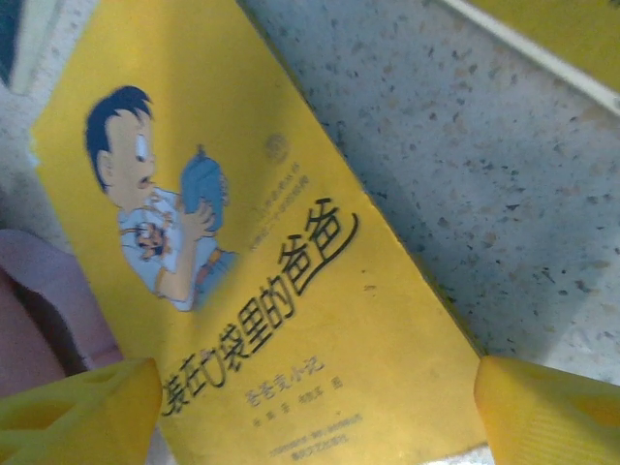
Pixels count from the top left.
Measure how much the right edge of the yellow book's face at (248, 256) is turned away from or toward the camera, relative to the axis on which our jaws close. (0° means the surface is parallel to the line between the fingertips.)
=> 29 degrees toward the camera
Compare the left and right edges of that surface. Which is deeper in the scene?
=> The left edge
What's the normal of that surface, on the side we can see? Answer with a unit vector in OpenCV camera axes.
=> (-0.49, 0.12, -0.86)
